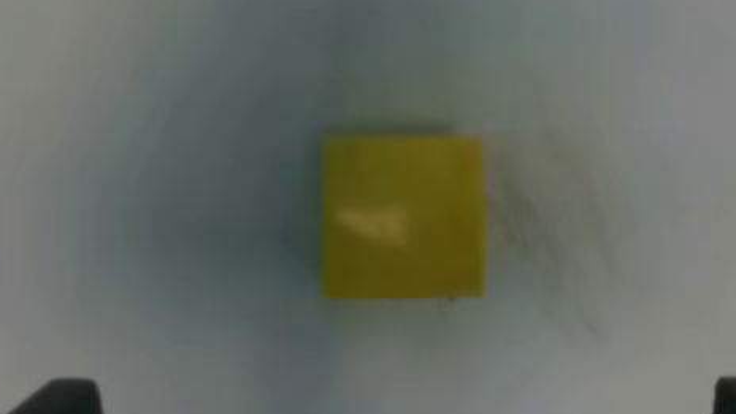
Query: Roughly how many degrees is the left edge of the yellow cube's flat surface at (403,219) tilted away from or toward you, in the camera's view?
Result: 5° toward me
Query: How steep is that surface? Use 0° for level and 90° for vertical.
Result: 3°
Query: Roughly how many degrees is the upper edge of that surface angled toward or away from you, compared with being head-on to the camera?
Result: 1° toward me
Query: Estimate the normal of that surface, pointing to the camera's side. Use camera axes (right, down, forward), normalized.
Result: [0.05, 0.00, -1.00]
